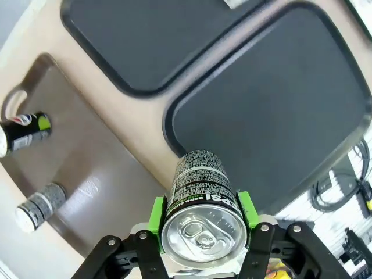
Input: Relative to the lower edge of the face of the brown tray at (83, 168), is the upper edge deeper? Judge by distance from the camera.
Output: No
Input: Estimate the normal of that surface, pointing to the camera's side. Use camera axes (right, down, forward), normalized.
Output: x=-0.07, y=0.26, z=-0.96
